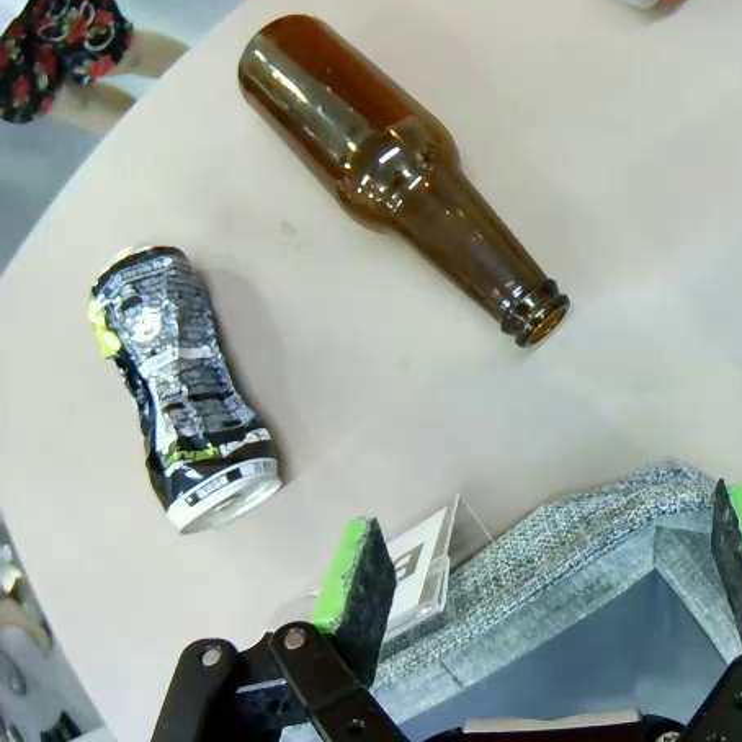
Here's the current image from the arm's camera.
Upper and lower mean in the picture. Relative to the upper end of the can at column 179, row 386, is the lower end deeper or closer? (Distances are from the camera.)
closer
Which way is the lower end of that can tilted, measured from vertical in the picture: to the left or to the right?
right
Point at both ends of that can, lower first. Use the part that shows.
column 233, row 518 and column 137, row 249
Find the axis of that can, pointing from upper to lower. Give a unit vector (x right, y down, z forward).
[0.42, 0.88, -0.22]
